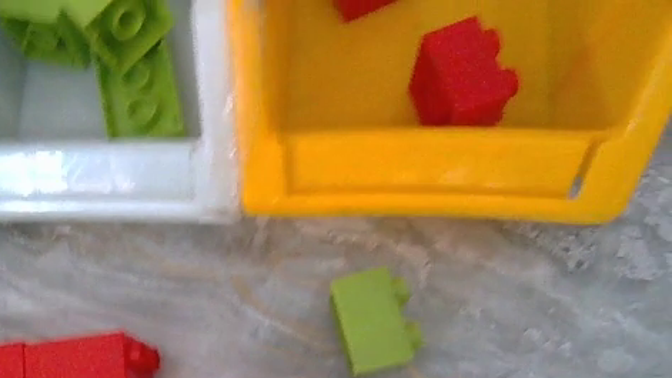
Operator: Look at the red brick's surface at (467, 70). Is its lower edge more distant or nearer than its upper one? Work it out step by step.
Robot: Normal (right, down, forward): x=0.02, y=-0.40, z=-0.92
Result: Nearer.
